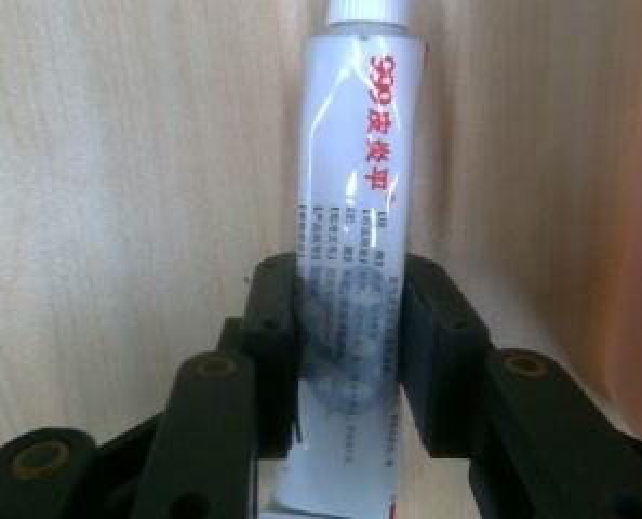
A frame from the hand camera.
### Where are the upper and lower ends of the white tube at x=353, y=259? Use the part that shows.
x=361, y=0 and x=345, y=517

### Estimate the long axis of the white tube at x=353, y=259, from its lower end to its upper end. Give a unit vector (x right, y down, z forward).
[0.02, -0.99, -0.17]

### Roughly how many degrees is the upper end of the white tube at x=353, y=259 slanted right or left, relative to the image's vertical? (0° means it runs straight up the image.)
2° right

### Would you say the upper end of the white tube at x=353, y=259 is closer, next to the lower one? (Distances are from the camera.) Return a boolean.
true

